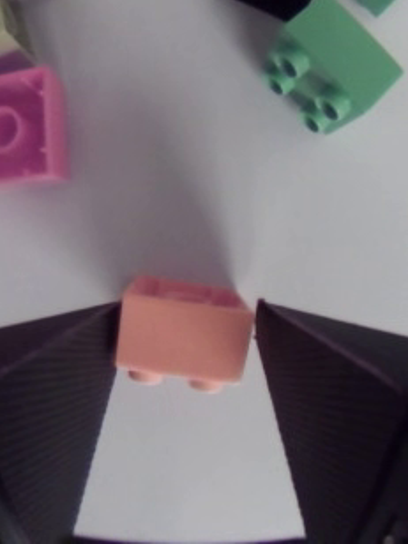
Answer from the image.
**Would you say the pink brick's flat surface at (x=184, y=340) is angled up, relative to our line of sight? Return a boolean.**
false

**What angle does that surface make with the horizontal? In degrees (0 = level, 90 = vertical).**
1°

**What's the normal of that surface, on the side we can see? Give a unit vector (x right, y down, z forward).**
x=0.04, y=0.14, z=-0.99

